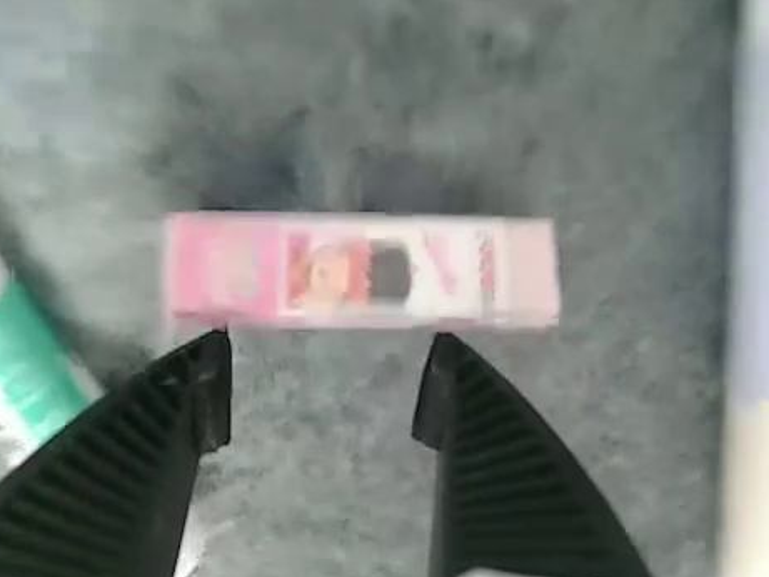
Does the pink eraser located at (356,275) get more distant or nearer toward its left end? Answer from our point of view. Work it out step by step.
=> Ends: left (164,275); right (558,275)
Axis, right to left (right, down, forward): (-0.98, 0.00, -0.22)
Result: Nearer
